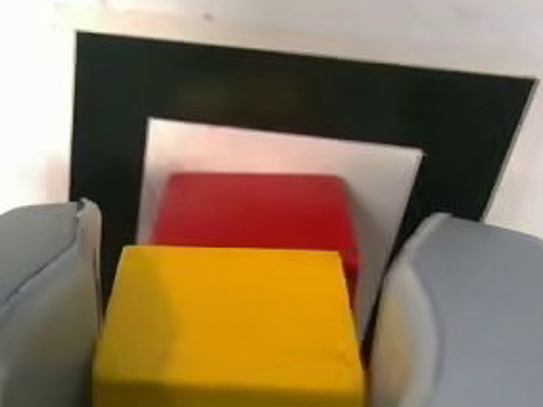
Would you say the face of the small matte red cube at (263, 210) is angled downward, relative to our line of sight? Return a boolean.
false
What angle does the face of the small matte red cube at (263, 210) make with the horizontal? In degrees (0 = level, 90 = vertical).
87 deg
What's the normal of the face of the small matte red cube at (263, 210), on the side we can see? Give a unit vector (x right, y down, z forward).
x=0.06, y=-0.91, z=-0.41
